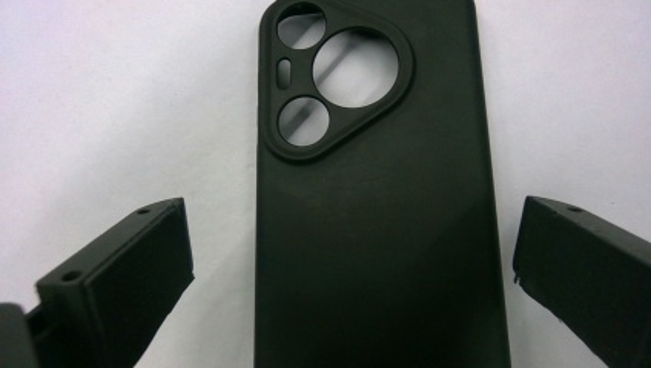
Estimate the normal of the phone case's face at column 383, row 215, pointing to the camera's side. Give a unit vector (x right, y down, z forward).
x=-0.12, y=-0.14, z=-0.98
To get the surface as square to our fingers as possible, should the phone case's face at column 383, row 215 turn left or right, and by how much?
Turn it 8 deg right.
